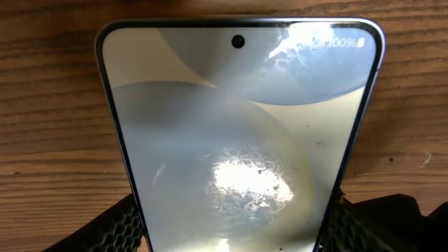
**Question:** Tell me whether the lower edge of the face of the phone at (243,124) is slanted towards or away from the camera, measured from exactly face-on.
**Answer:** Away from the camera.

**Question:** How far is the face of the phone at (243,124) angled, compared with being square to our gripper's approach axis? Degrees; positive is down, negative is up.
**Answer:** 1

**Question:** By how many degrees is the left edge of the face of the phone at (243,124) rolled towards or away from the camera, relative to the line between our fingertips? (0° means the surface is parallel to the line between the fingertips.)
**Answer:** 0 deg.

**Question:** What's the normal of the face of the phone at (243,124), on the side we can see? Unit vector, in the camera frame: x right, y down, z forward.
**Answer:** [0.00, 0.45, -0.89]

